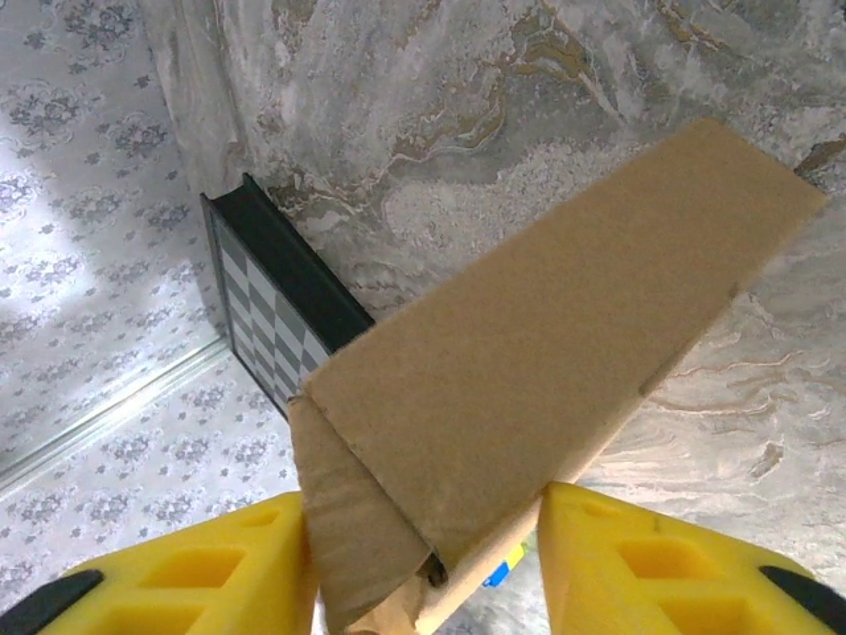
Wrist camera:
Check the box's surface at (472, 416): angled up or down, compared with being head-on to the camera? up
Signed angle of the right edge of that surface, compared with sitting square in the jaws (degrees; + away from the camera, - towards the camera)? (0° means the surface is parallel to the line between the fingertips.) 2
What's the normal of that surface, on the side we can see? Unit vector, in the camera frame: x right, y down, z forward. x=0.02, y=-0.50, z=-0.86
